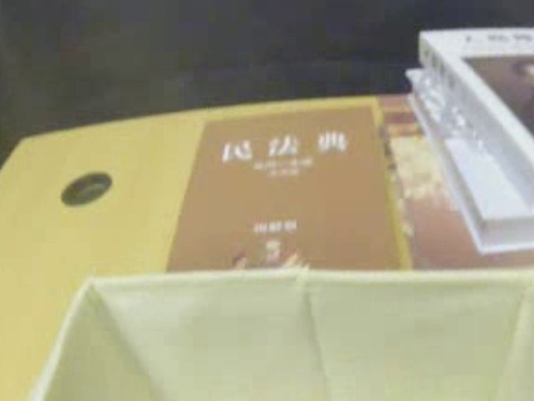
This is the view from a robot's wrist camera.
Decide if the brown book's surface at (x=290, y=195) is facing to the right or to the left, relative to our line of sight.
To the left
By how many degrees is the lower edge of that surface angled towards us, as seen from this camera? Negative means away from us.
52
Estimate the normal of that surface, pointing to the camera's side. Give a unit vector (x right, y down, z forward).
[-0.18, -0.77, -0.61]
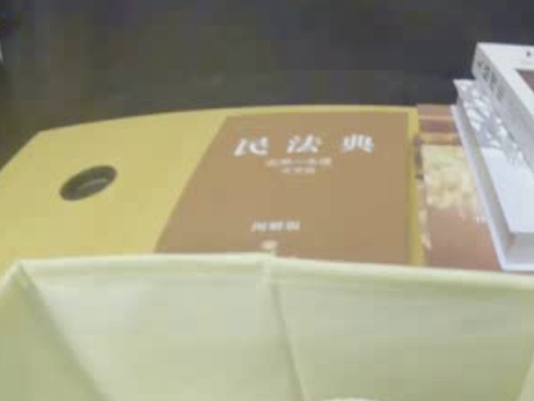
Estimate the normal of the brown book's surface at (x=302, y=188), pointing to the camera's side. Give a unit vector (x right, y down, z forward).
[-0.12, -0.81, -0.57]
